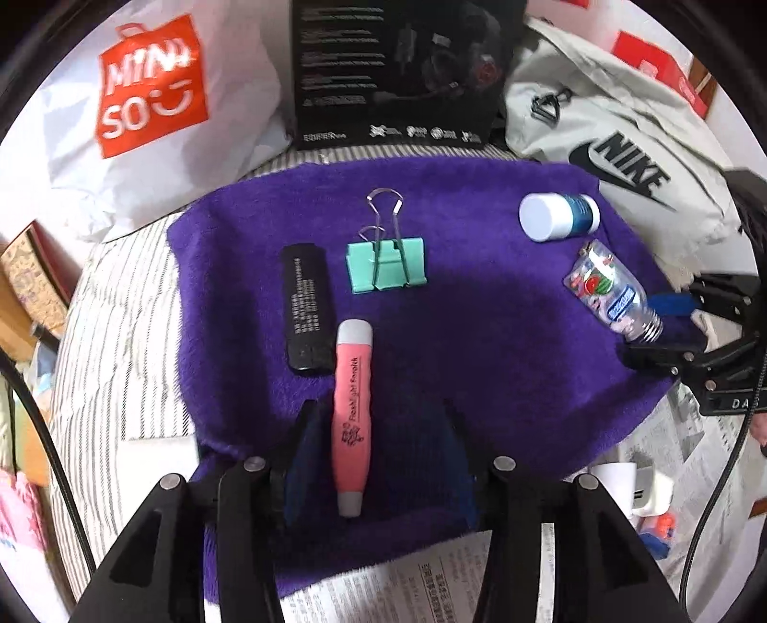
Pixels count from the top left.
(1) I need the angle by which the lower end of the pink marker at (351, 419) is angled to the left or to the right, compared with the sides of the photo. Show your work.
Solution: Ends: lower (350, 518); upper (355, 319)
Result: To the left by 1°.
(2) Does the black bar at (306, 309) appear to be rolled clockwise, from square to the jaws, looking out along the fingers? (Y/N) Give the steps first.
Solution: Ends: upper (301, 243); lower (314, 375)
Axis, lower to upper (right, down, forward): (-0.22, -0.83, 0.51)
Fingers: (-0.02, -0.19, 0.98)
Result: N
